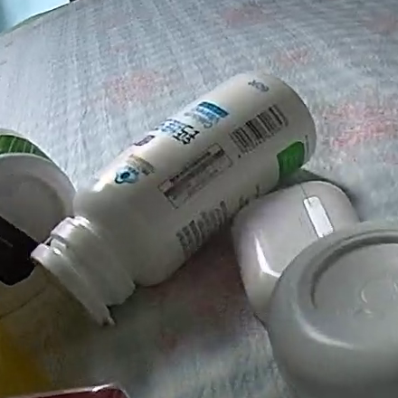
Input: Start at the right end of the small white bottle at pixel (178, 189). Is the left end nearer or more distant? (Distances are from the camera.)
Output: Nearer
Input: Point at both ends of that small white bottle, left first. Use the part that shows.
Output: (69, 294) and (300, 98)
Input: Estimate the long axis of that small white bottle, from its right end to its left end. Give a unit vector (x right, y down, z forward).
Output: [-0.72, 0.64, -0.27]
